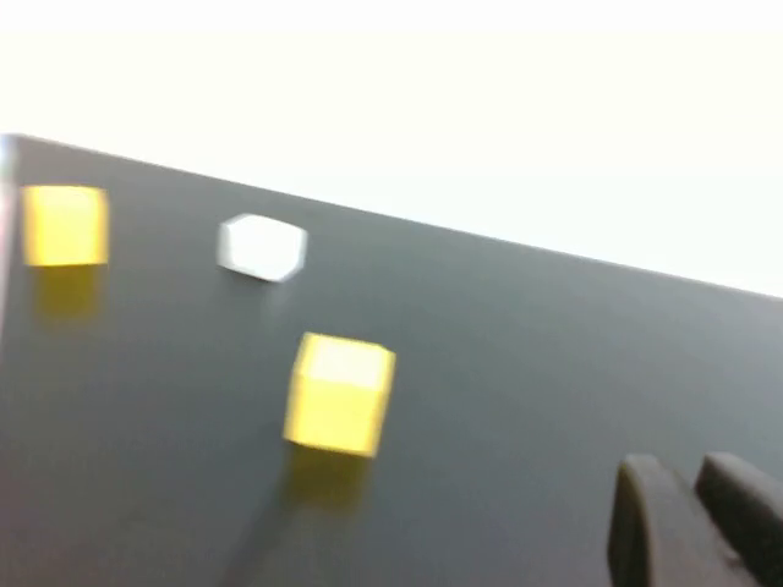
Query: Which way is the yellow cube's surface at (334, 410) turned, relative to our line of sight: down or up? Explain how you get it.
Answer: Normal (right, down, forward): (-0.01, 0.44, -0.90)
Result: down
